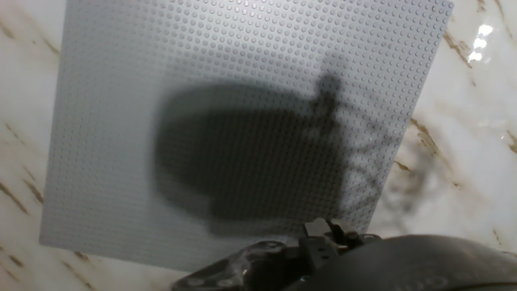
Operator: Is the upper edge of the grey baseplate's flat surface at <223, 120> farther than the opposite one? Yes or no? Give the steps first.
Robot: Normal (right, down, forward): [0.05, 0.28, -0.96]
Result: No.
